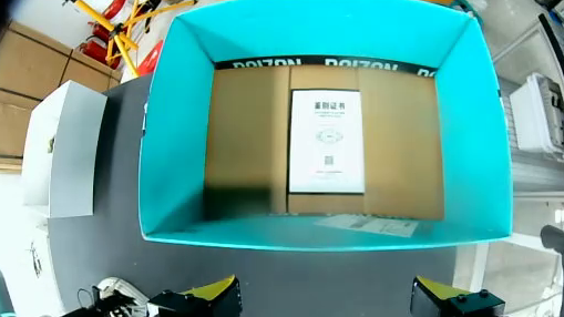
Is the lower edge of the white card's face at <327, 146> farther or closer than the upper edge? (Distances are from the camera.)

closer

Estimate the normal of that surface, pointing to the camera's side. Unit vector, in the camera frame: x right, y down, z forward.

x=-0.18, y=-0.16, z=-0.97

